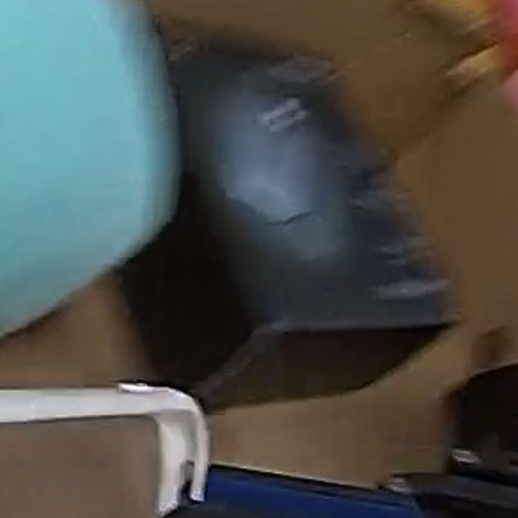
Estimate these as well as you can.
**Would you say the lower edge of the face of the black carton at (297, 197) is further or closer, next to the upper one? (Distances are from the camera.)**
Closer

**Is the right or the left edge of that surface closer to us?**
Left

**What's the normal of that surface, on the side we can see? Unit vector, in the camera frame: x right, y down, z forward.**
(0.66, -0.52, -0.54)

